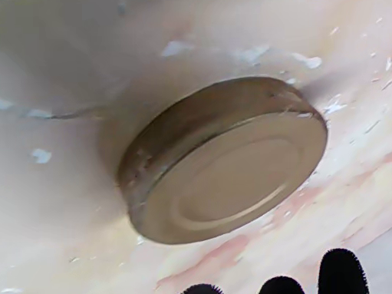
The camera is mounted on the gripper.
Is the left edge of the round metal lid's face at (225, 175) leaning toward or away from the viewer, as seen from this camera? Toward.
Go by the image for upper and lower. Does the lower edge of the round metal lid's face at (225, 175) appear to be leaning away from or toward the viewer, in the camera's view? Away.
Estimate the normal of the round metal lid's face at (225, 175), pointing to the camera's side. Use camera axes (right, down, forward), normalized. x=0.42, y=0.69, z=-0.60
